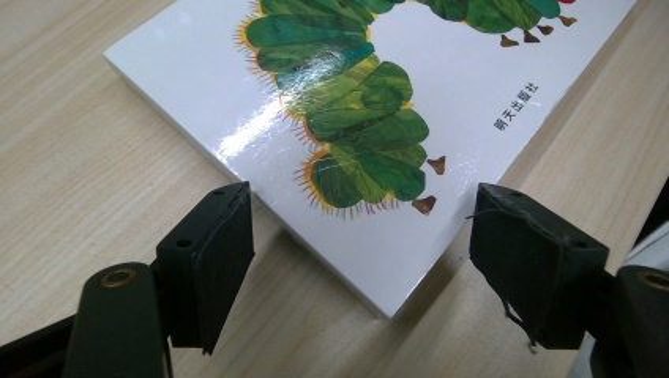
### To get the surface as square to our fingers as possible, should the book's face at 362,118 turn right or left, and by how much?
turn it left by 4 degrees

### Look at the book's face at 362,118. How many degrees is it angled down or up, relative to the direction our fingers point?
up by 36 degrees

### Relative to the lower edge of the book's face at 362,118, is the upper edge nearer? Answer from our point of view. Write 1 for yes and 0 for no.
0

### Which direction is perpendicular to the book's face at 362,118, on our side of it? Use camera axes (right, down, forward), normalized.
x=0.05, y=-0.32, z=-0.95

